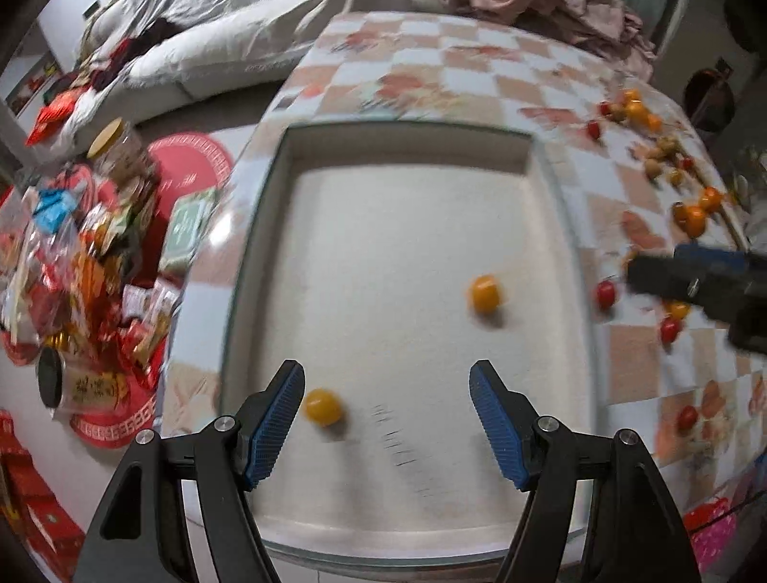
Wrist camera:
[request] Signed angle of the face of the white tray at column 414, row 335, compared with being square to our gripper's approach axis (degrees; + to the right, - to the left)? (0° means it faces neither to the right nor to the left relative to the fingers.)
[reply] -3
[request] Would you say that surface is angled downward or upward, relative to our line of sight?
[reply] up
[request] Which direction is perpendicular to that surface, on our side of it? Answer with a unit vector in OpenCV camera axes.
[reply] x=-0.03, y=-0.36, z=-0.93
